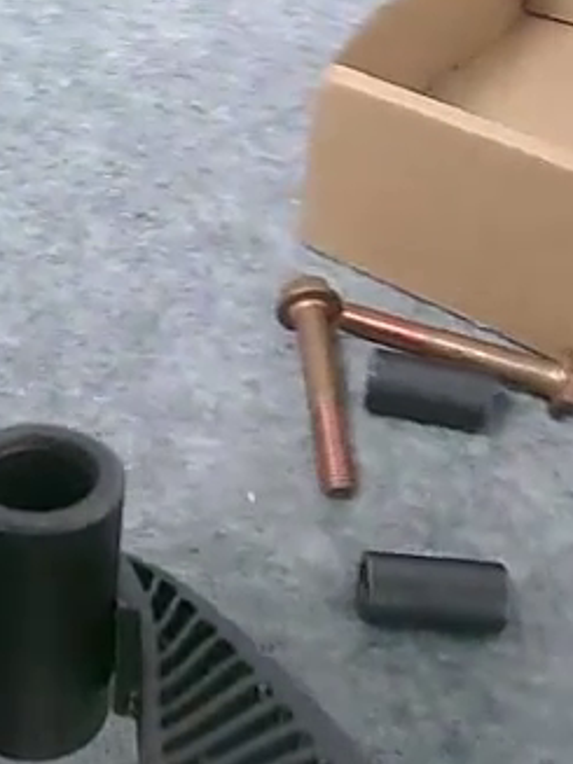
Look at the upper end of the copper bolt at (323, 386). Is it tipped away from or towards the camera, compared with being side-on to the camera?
away
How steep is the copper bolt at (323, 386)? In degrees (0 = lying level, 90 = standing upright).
5°
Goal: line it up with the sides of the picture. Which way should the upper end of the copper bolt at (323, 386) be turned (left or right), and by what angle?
turn it right by 10°
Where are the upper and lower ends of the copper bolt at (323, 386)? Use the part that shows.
(304, 276) and (342, 497)
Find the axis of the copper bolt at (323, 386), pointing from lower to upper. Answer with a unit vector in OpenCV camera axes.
x=-0.12, y=-0.81, z=0.57
